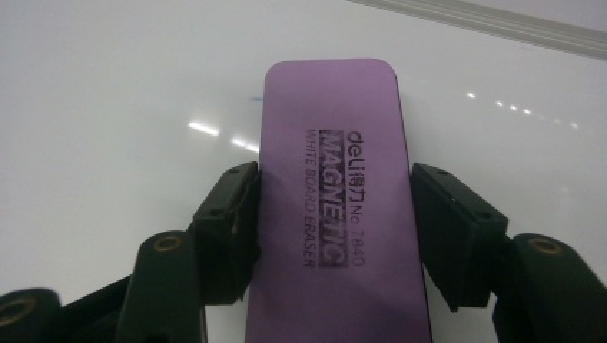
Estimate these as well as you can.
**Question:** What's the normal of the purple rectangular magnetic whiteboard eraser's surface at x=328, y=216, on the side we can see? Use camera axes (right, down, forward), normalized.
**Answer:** [-0.08, -0.37, -0.93]

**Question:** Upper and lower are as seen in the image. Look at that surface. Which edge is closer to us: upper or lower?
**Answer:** lower

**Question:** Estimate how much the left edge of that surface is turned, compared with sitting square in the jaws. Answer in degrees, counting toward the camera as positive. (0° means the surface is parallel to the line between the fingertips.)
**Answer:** -5

